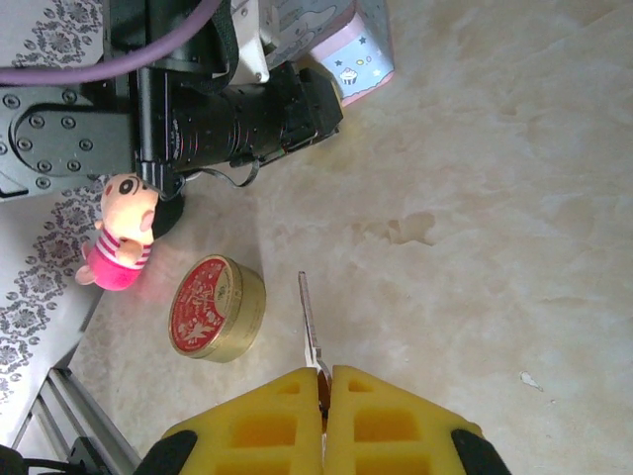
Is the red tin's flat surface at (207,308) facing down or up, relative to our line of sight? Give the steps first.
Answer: Normal (right, down, forward): x=-0.62, y=-0.39, z=-0.68
Result: up
